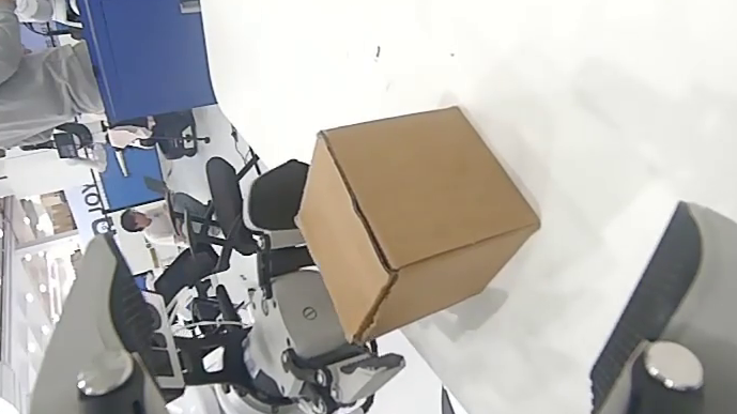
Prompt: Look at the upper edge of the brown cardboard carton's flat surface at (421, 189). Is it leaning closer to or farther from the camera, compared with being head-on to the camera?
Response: Farther.

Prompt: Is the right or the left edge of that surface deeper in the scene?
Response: Right.

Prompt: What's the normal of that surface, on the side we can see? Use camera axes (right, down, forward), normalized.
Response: x=0.26, y=-0.53, z=-0.81

